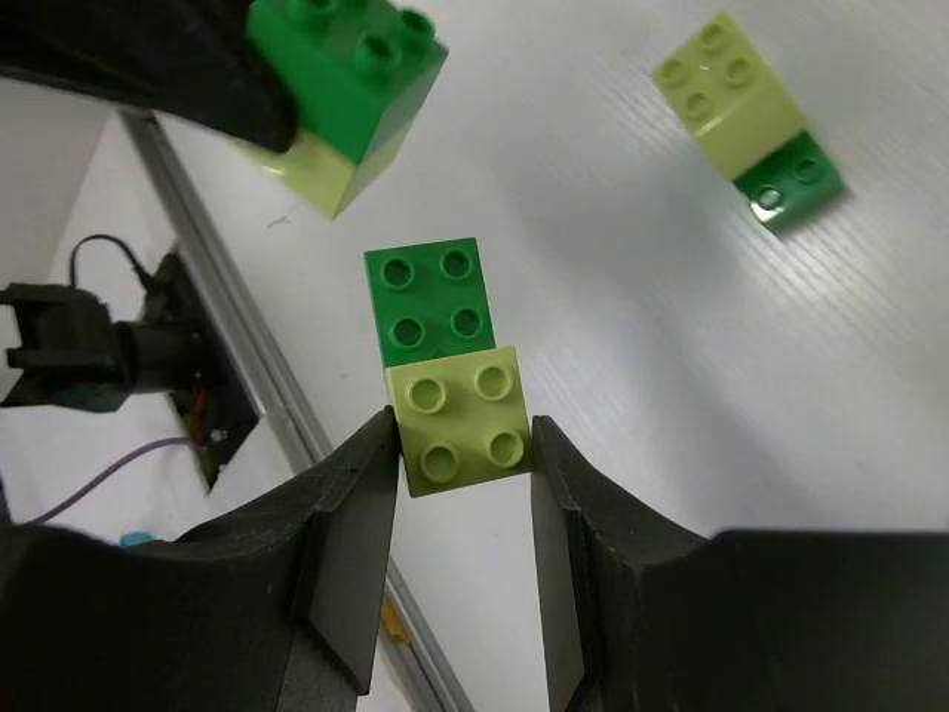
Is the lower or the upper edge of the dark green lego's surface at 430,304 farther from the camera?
Upper

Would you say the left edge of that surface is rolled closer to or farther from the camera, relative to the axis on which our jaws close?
Closer

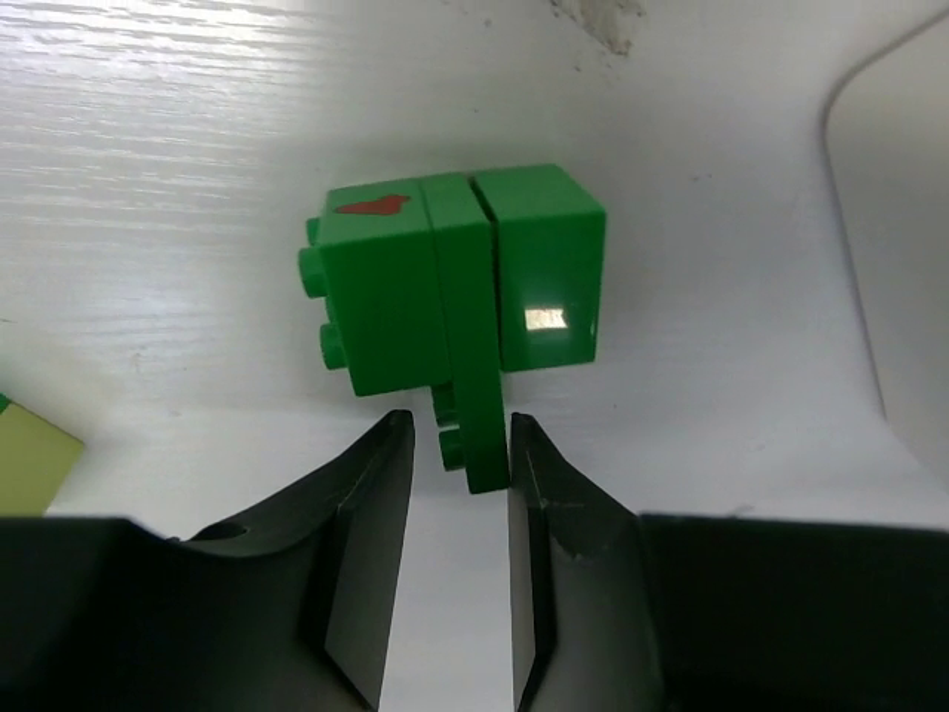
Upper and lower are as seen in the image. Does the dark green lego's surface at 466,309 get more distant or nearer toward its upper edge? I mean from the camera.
Nearer

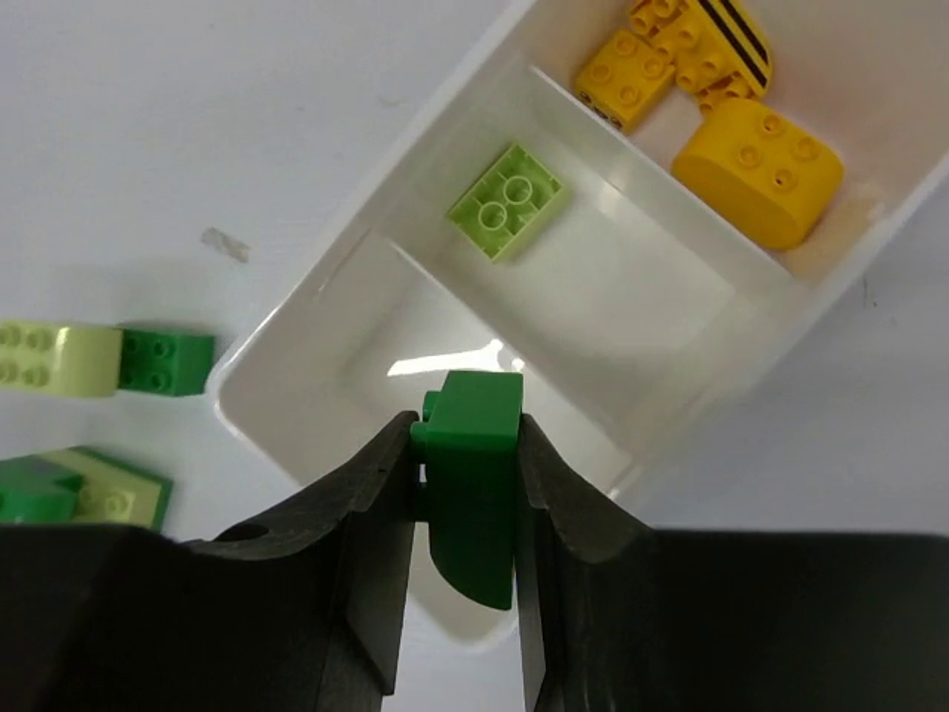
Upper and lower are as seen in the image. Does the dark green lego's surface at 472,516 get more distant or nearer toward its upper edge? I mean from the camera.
Nearer

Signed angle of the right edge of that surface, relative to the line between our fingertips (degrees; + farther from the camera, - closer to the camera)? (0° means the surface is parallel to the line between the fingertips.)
-4

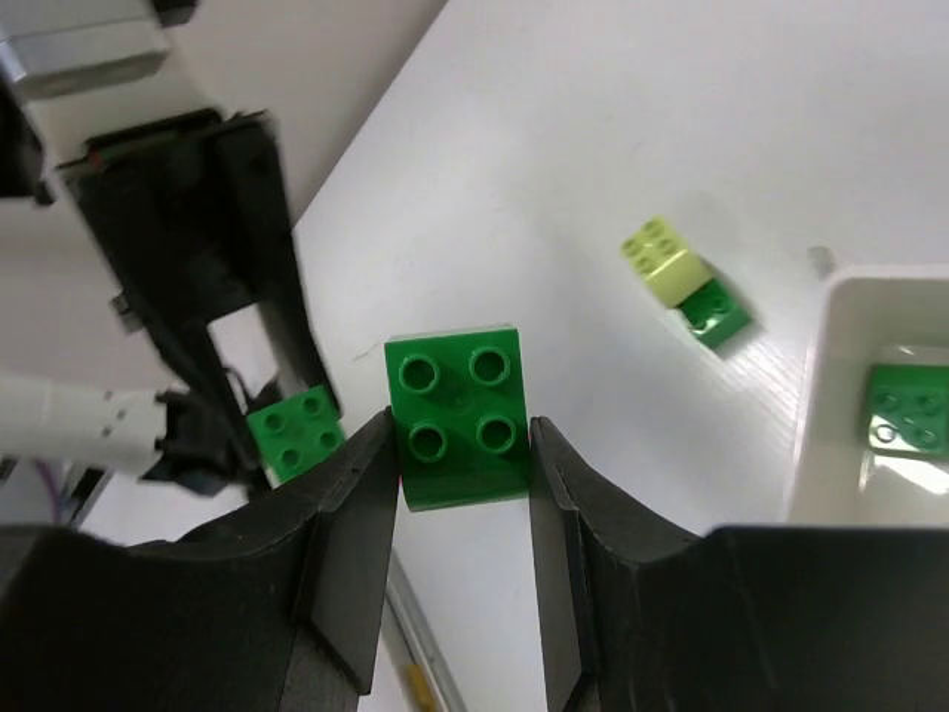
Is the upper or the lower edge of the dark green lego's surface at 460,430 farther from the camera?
Lower

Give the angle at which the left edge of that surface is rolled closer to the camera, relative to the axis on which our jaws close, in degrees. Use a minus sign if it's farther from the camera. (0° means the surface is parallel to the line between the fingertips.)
2

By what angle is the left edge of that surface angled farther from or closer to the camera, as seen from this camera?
Farther by 1°

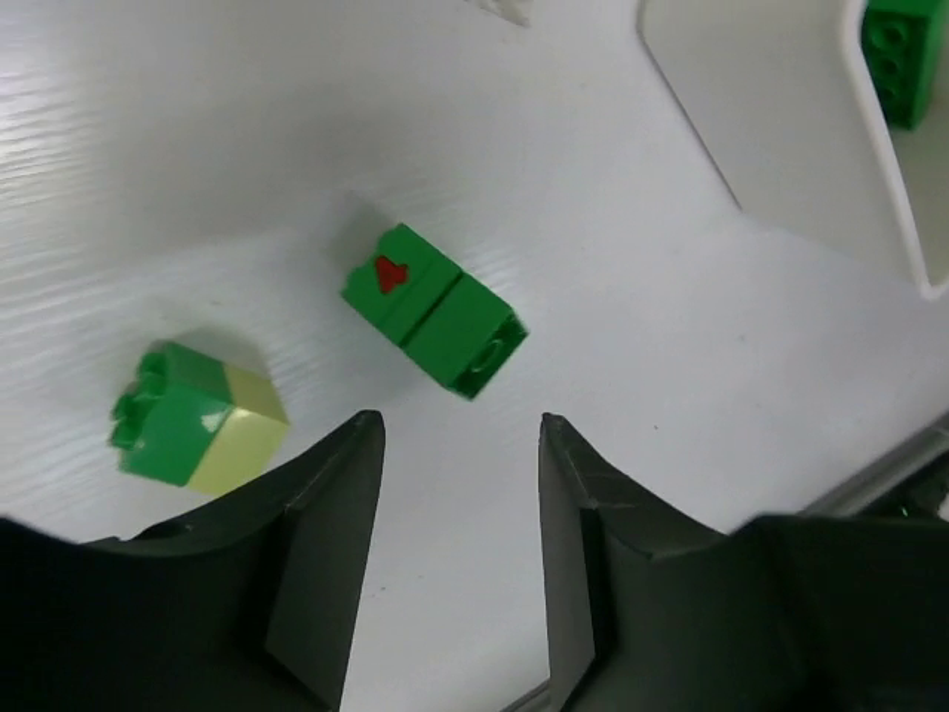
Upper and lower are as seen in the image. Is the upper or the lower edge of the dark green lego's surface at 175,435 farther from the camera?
Lower

